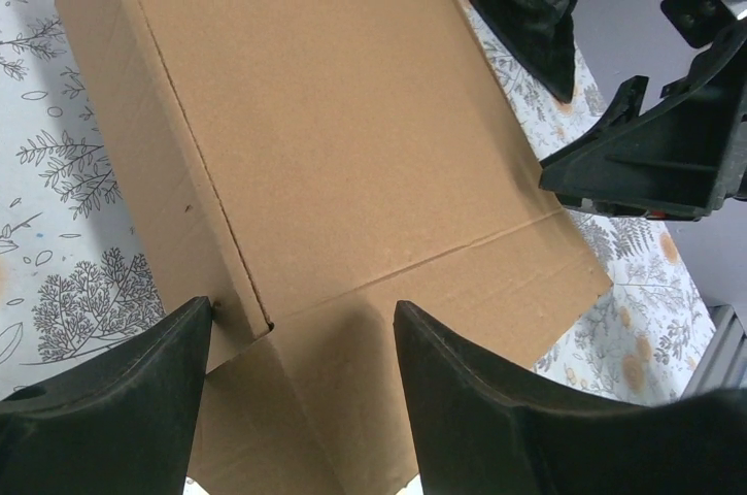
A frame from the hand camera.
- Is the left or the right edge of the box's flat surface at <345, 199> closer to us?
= left
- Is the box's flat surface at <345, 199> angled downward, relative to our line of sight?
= no
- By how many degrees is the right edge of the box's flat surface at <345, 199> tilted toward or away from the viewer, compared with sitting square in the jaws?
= away by 33 degrees
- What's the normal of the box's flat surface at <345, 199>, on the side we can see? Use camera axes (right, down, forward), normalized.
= x=0.64, y=-0.39, z=-0.66
